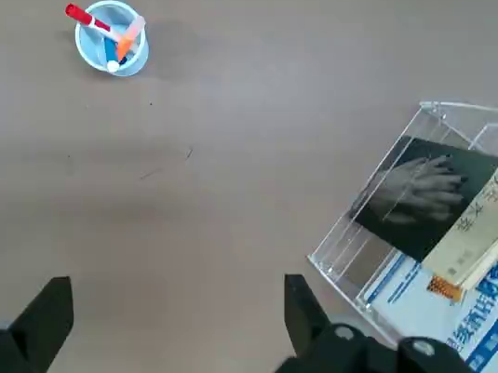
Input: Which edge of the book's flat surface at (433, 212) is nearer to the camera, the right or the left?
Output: Right.
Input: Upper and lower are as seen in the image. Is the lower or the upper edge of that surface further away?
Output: Upper.
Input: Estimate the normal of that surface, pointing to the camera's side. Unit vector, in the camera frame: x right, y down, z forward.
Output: x=-0.75, y=-0.50, z=-0.44
